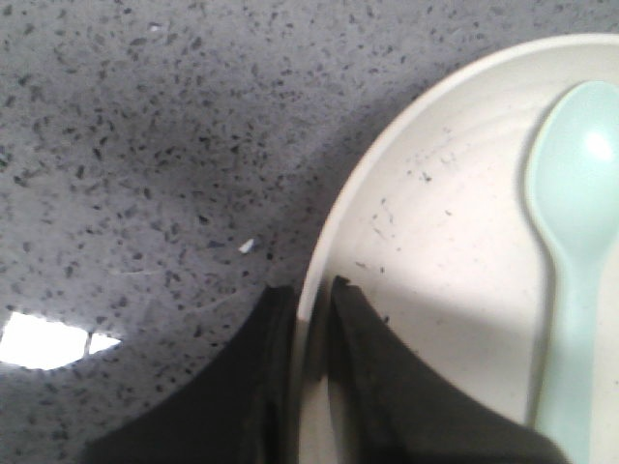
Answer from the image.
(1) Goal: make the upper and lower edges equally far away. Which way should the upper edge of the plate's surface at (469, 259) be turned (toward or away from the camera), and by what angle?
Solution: turn it away from the camera by 3 degrees
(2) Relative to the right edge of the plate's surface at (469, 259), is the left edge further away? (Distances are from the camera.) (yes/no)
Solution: no
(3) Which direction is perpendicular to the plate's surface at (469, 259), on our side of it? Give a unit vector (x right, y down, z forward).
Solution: (0.23, 0.00, -0.97)
